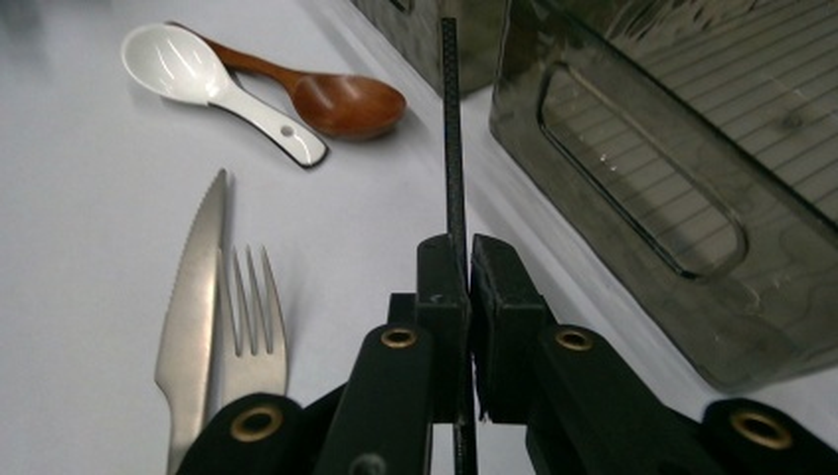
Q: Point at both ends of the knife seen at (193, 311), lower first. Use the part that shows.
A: (171, 473) and (213, 169)
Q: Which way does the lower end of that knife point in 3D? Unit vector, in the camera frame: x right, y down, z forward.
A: [0.14, 0.84, -0.52]
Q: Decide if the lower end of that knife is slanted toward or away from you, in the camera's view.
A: Toward.
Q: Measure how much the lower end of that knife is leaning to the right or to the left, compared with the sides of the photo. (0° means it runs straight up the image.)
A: Left by 8 deg.
